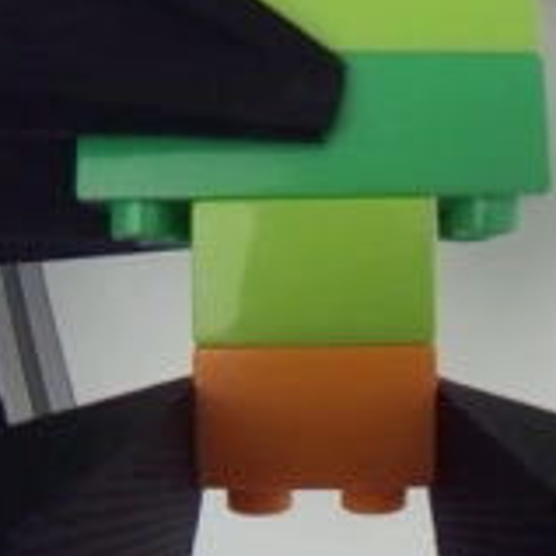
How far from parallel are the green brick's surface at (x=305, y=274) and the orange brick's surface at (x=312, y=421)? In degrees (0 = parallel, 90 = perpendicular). 5°
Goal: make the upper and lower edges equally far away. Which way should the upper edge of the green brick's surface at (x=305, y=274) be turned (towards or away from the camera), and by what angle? turn it away from the camera by 1°
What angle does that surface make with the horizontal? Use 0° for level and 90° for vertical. 34°
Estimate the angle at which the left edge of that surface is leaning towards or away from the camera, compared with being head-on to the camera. away by 3°
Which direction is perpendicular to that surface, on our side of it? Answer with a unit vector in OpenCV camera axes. [-0.09, 0.02, -1.00]
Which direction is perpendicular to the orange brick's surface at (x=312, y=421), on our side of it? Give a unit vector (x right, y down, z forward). [-0.10, 0.11, -0.99]
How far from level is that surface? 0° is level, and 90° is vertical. 34°
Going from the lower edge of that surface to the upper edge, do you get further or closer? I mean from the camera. closer
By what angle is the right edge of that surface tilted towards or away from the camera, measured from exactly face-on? towards by 4°
